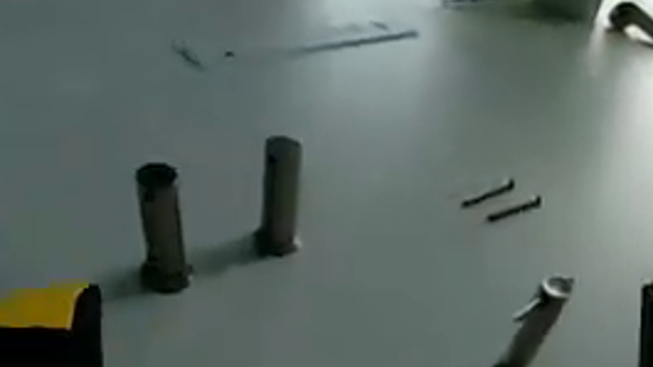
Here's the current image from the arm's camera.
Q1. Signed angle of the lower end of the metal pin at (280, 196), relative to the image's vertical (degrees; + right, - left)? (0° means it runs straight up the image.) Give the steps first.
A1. Ends: lower (276, 255); upper (285, 137)
Result: -4

